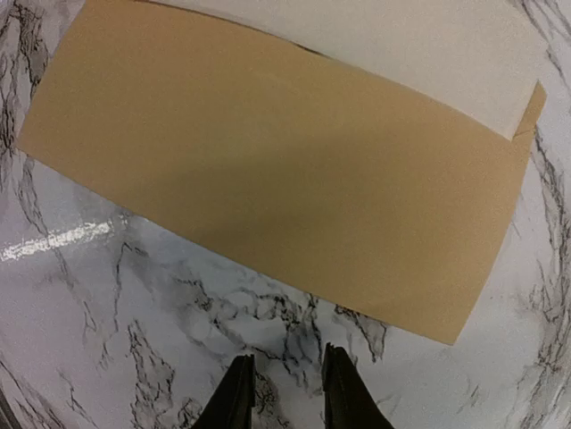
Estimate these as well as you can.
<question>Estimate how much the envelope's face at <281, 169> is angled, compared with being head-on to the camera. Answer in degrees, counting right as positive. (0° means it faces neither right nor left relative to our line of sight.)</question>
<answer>2</answer>
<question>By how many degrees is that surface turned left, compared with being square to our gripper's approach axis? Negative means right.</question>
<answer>-1</answer>
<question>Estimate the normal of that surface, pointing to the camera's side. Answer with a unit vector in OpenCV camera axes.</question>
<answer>x=0.05, y=0.05, z=-1.00</answer>
